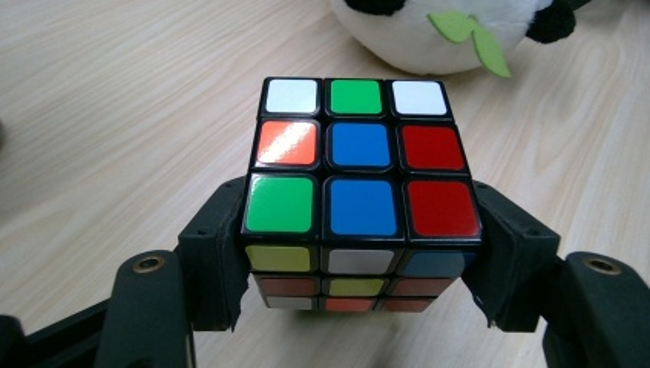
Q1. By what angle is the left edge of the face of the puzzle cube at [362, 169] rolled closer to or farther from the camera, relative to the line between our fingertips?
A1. 0 degrees

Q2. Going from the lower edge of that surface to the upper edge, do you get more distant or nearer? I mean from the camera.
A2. More distant

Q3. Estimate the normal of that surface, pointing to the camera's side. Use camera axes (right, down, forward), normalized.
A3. (0.01, -0.50, -0.87)

